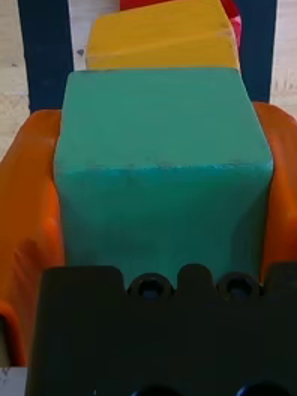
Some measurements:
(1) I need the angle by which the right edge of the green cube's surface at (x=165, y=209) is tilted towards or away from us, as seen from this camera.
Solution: 5 deg away
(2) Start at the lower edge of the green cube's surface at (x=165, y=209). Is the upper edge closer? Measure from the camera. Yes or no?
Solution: yes
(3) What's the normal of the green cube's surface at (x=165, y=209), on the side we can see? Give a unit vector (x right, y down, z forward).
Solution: x=0.05, y=0.62, z=-0.78
